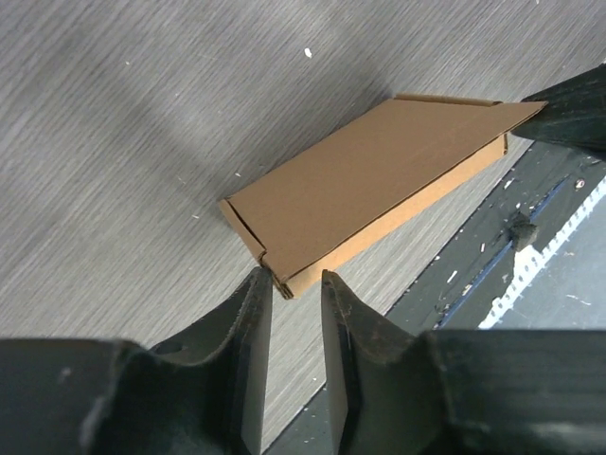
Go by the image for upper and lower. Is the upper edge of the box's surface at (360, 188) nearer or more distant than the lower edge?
more distant

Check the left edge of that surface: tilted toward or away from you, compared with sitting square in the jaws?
away

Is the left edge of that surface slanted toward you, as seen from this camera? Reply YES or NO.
NO

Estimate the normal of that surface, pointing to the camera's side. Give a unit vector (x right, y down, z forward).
(-0.39, -0.76, -0.52)

